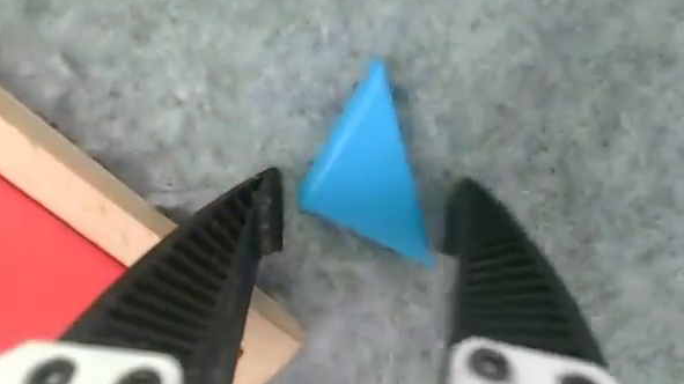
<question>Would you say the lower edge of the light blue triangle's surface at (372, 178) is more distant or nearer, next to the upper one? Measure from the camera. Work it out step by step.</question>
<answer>Normal (right, down, forward): [0.20, 0.42, -0.88]
Result: more distant</answer>
